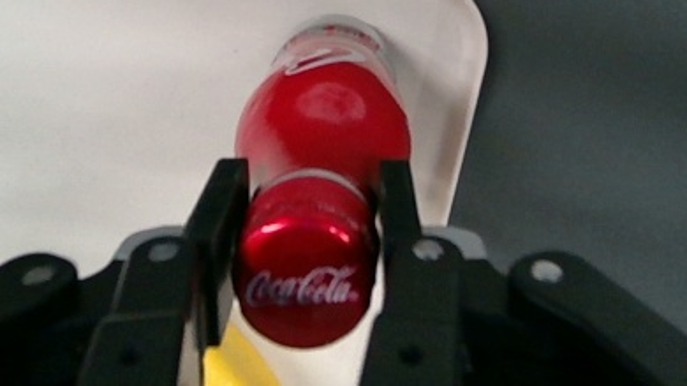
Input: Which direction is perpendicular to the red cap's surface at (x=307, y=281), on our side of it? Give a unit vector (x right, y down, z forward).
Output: x=0.01, y=0.51, z=-0.86
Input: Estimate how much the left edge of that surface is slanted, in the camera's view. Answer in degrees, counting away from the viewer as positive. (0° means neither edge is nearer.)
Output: 3
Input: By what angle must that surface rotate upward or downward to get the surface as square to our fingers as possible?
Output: Turn it 5 degrees upward
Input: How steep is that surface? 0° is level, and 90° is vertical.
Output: 19 degrees
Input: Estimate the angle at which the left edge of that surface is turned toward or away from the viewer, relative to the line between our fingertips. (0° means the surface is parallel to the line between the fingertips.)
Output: 1 degree toward the viewer
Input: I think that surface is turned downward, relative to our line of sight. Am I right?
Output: Yes
